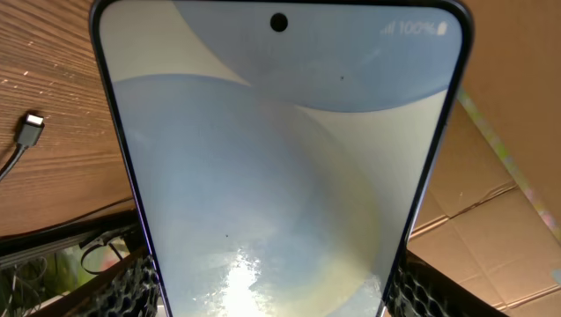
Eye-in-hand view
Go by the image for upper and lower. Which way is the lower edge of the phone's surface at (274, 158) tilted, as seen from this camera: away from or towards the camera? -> away
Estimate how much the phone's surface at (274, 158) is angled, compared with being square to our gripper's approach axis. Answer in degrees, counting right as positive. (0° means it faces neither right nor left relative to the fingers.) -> 0
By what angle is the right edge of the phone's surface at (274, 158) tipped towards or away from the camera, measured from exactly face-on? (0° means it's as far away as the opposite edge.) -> 1° towards
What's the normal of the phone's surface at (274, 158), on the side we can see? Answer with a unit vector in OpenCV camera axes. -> (0.00, 0.43, -0.90)
